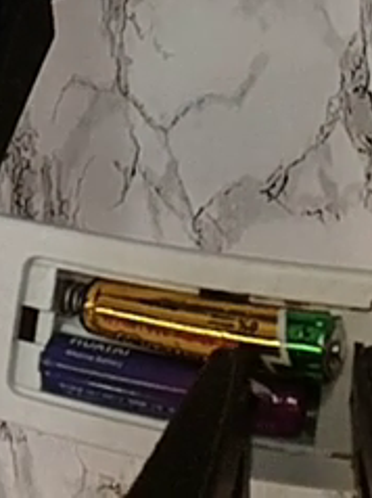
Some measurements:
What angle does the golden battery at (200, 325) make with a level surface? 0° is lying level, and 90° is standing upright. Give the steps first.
Ends: left (56, 296); right (345, 344)
Axis, right to left (right, down, forward): [-0.92, -0.12, 0.37]
Up: [-0.53, -0.07, -0.84]
Result: 11°

